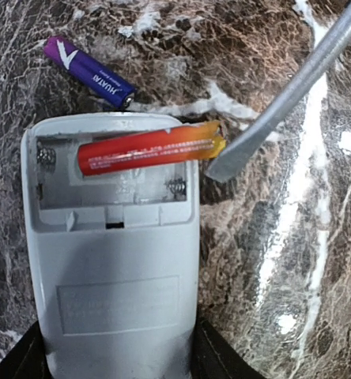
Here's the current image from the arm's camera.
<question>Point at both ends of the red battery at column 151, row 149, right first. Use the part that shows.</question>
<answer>column 226, row 139 and column 77, row 162</answer>
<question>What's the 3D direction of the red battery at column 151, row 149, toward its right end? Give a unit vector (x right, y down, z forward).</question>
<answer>(0.99, -0.12, -0.12)</answer>
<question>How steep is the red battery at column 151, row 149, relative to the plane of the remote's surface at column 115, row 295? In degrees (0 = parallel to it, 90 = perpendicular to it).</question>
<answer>24 degrees.</answer>
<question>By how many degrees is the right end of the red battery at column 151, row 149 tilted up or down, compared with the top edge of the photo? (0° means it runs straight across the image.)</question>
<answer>Up by 9 degrees.</answer>
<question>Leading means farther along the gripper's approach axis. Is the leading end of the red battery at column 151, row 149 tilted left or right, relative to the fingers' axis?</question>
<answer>Left.</answer>
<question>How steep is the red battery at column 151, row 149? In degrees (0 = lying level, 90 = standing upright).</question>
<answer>2 degrees.</answer>
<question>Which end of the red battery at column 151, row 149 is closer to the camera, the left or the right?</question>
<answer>The right end.</answer>
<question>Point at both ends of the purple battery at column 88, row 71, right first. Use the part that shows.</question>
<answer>column 130, row 102 and column 45, row 41</answer>
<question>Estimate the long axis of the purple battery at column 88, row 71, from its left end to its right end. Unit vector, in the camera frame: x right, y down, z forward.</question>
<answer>(0.74, 0.67, 0.00)</answer>
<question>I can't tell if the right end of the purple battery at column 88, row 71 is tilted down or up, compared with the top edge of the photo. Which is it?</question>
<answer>Down.</answer>
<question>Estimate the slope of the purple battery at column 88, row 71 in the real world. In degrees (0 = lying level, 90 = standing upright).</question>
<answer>0 degrees.</answer>
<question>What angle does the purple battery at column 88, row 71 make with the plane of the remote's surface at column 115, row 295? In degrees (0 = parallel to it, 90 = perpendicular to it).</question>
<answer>14 degrees.</answer>
